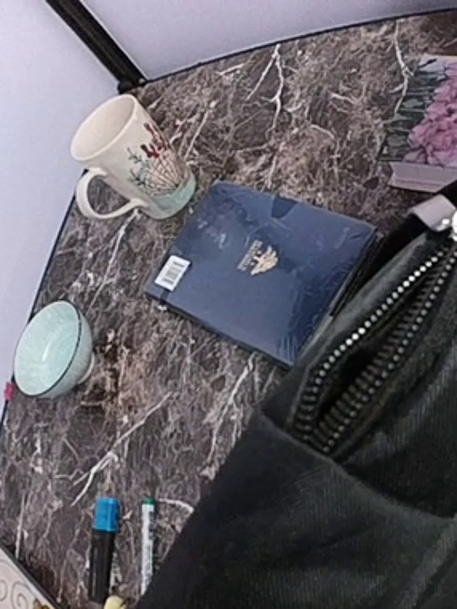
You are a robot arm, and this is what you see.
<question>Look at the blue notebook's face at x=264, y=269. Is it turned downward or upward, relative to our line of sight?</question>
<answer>Upward.</answer>
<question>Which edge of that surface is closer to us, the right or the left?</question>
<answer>The right edge.</answer>
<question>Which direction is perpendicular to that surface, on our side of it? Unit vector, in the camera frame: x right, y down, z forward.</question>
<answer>[-0.51, -0.43, -0.75]</answer>
